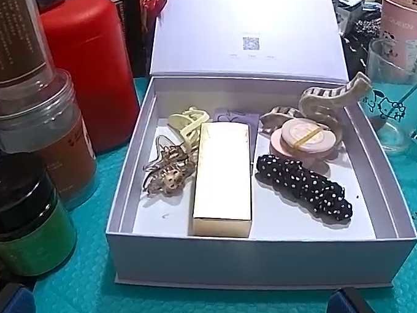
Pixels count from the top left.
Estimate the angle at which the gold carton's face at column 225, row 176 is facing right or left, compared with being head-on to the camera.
right by 5°
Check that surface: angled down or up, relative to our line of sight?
up
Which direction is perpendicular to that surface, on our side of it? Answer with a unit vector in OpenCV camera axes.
[0.04, -0.61, -0.79]
